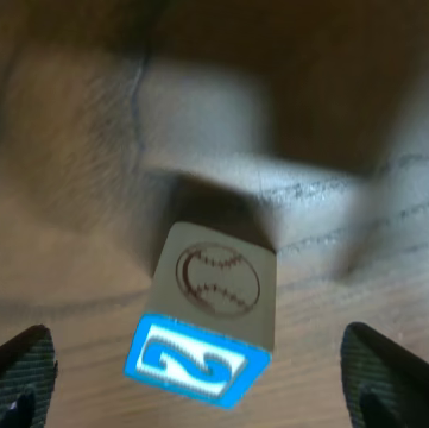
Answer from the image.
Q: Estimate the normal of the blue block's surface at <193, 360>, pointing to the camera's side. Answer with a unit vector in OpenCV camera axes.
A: x=-0.13, y=0.60, z=-0.79
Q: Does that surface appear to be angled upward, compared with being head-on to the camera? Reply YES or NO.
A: NO
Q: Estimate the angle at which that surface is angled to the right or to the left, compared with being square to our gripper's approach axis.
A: to the left by 10°
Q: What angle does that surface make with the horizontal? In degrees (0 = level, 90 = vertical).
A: 2°
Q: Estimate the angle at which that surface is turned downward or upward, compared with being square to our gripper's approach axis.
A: downward by 12°
